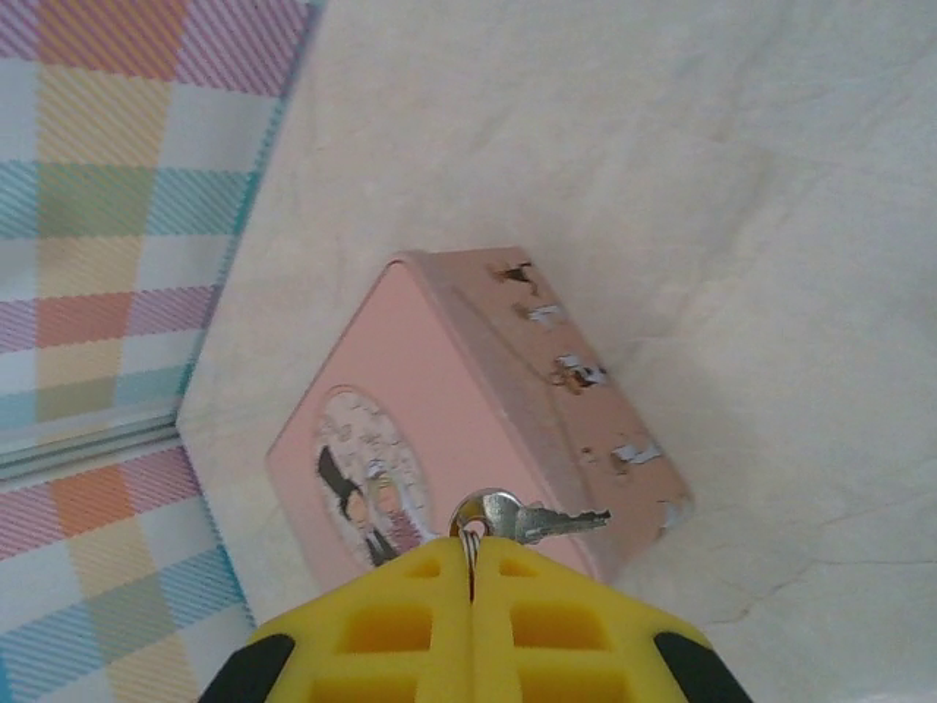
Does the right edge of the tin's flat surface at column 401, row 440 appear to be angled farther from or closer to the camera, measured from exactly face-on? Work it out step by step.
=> Normal (right, down, forward): (-0.70, 0.18, -0.69)
Result: Closer
